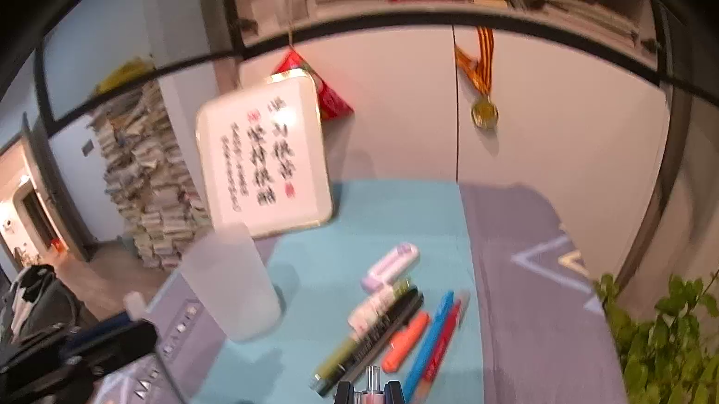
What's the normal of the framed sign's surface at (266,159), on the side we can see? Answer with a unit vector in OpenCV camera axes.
[-0.01, 0.02, -1.00]

